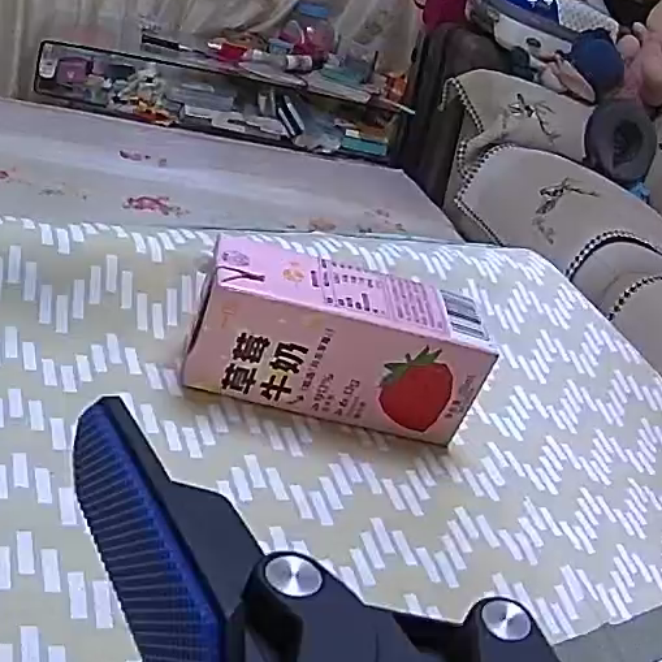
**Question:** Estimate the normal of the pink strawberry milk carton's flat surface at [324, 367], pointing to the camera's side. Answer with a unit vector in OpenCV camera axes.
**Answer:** x=0.12, y=0.53, z=-0.84

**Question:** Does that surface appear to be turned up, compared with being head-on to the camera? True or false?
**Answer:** false

